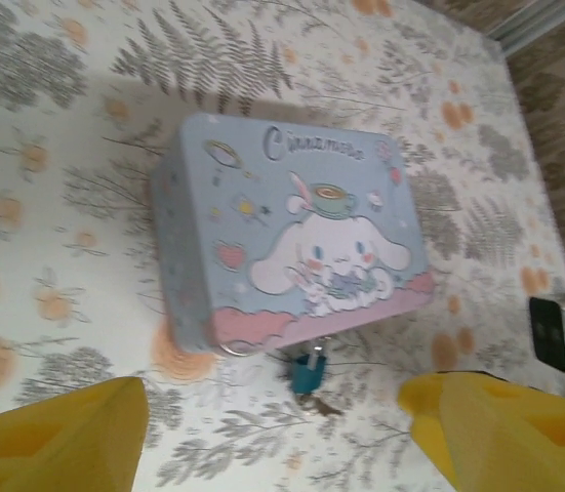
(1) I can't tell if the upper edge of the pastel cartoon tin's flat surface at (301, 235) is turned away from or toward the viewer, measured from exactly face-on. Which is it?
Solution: Away from the viewer
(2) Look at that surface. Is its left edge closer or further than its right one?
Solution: Closer
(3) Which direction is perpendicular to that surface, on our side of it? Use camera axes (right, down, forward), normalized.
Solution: x=0.54, y=-0.24, z=-0.81
